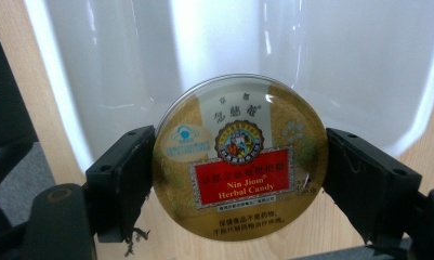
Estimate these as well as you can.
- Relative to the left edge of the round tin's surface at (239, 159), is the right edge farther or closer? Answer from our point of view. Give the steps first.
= Normal (right, down, forward): (0.11, 0.28, -0.95)
Result: farther
